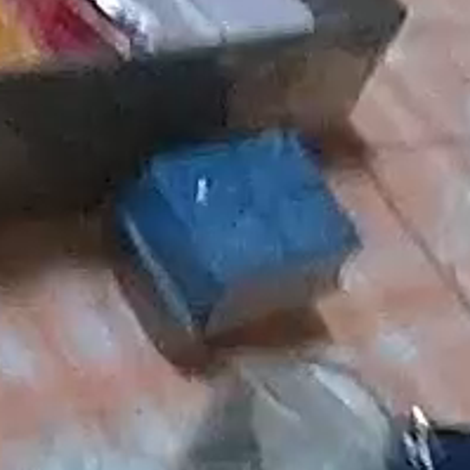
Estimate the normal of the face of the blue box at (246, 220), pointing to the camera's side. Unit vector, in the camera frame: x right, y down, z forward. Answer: x=0.52, y=-0.56, z=-0.65
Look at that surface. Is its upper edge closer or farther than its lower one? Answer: Farther
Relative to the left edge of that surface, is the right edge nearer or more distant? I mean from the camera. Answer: More distant
